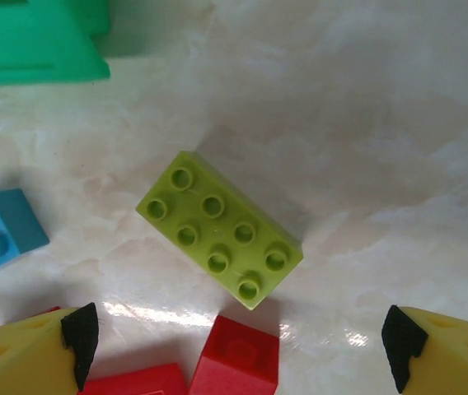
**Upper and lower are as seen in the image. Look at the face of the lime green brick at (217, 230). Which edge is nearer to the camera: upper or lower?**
Upper

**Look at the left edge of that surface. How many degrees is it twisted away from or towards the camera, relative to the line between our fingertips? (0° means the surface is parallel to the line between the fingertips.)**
8° away

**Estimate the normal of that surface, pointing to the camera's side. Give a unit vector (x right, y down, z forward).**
[-0.15, 0.12, -0.98]

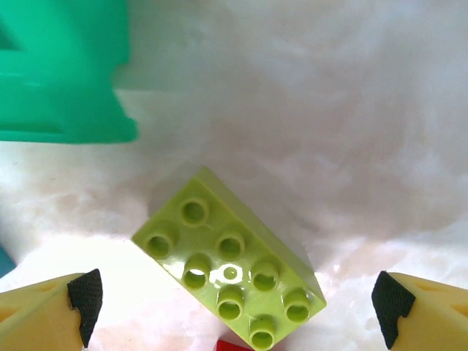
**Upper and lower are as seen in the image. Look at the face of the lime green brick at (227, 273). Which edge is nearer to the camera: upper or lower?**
Upper

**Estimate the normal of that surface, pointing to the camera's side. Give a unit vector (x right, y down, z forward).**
[-0.05, 0.22, -0.97]

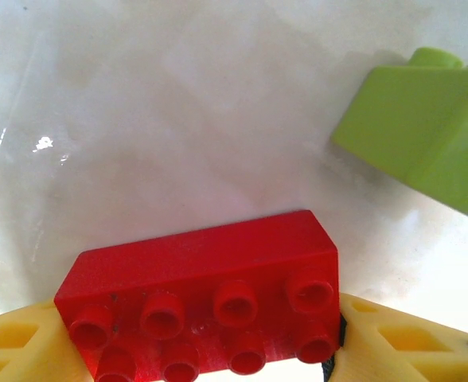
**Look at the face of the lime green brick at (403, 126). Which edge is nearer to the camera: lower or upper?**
Lower

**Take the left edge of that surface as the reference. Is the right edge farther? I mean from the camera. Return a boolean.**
False

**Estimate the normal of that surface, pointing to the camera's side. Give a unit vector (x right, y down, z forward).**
[-0.90, -0.34, -0.27]

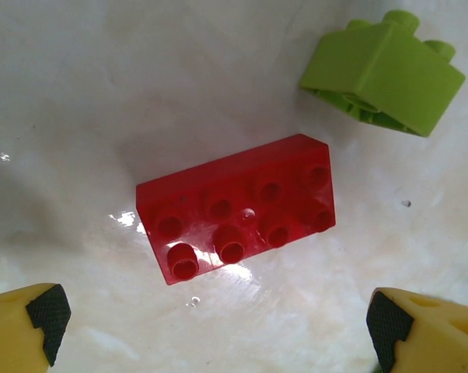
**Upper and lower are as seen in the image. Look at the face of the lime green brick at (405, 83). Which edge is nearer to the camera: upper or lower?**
Upper

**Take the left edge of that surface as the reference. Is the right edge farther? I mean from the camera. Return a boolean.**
True

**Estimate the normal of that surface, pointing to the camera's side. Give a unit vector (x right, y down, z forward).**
[0.27, 0.36, -0.89]

